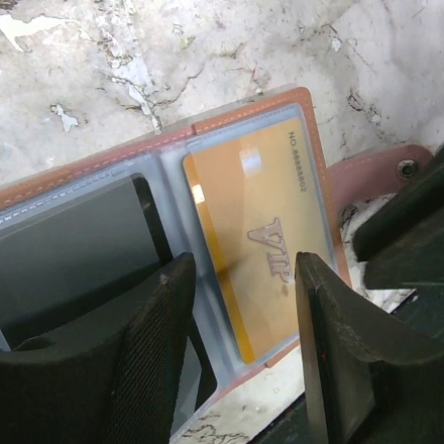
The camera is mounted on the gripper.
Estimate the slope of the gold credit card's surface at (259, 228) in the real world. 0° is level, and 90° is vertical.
4°.
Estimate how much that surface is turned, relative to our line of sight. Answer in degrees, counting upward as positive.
-9
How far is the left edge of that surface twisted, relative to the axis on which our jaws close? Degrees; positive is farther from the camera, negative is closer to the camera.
-37
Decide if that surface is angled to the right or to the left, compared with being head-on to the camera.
To the right.
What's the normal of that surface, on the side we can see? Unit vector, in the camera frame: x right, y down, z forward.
[0.53, 0.11, -0.84]
